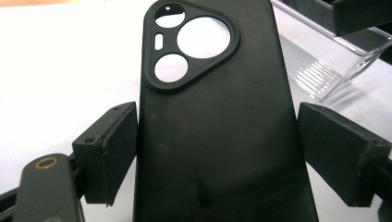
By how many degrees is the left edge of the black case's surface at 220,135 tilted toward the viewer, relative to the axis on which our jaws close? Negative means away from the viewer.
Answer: -5
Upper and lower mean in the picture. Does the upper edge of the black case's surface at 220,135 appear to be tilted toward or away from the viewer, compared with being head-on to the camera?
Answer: Away.
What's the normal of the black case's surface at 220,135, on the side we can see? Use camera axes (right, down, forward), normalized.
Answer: x=-0.09, y=-0.29, z=-0.95
